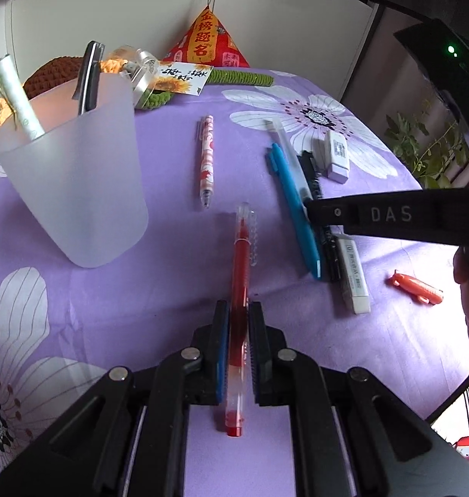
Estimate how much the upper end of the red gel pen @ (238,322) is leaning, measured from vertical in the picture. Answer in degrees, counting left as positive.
-3
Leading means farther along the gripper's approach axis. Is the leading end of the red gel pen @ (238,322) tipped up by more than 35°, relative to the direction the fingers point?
yes
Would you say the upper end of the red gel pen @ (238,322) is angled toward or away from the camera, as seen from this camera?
away from the camera
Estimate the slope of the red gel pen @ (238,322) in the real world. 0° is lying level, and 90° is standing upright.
1°
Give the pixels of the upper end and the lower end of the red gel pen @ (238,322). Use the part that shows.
(244,205) and (232,436)
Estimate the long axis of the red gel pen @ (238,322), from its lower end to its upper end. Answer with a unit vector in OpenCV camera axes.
x=0.06, y=-0.87, z=0.50
